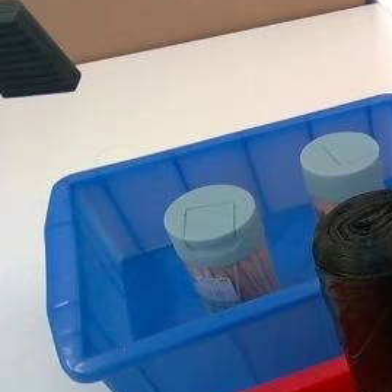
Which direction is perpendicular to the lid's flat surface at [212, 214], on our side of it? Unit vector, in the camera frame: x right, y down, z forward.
[-0.29, -0.74, -0.60]
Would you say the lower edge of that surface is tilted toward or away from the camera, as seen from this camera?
Toward
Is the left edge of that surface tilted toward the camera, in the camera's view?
Nope
